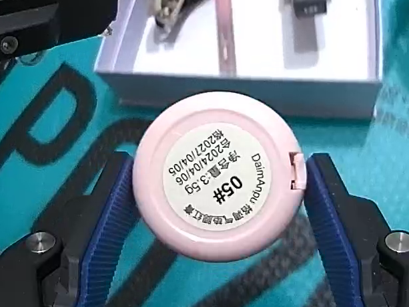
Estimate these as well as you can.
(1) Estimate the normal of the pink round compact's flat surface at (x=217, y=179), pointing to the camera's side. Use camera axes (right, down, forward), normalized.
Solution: (-0.14, -0.13, -0.98)
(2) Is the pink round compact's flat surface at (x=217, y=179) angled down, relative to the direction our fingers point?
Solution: no
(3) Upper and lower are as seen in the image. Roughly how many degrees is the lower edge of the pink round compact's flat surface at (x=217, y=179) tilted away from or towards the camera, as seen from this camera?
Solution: towards by 4 degrees
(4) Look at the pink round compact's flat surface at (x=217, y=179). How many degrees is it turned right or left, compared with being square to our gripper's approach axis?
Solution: left by 8 degrees
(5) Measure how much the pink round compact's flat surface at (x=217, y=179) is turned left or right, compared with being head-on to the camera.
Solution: left by 6 degrees
